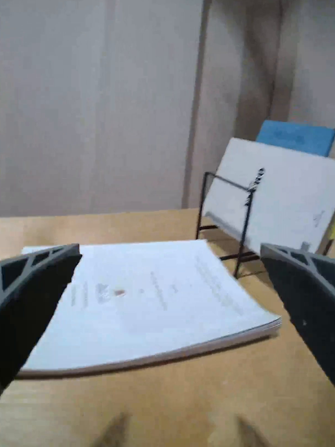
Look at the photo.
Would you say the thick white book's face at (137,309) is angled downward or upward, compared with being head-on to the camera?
Up.
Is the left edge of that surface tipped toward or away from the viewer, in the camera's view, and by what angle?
4 deg toward.
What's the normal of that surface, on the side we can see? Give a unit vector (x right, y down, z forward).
x=0.10, y=-0.90, z=-0.42
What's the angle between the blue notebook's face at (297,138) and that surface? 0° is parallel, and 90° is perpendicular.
67 deg.
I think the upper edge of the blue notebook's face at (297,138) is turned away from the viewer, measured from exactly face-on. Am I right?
Yes.
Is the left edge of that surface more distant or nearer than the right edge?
More distant.
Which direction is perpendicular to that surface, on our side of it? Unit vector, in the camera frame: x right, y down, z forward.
x=-0.79, y=-0.25, z=-0.57
